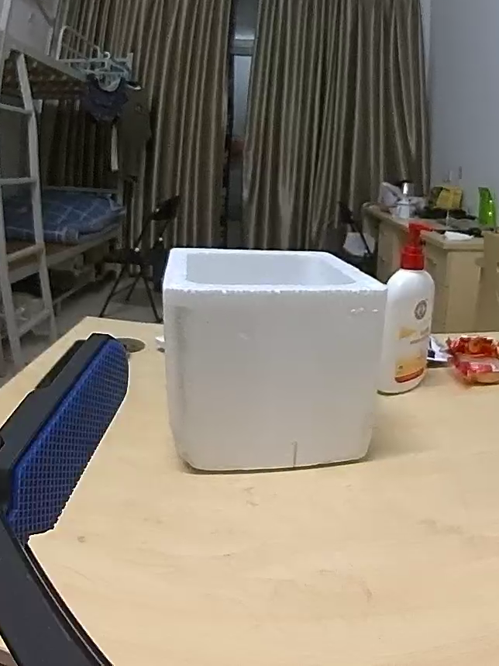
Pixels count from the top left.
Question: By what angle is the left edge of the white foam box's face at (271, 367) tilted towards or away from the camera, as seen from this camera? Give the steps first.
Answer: Normal (right, down, forward): [0.13, 0.33, -0.93]
Result: 11 deg towards

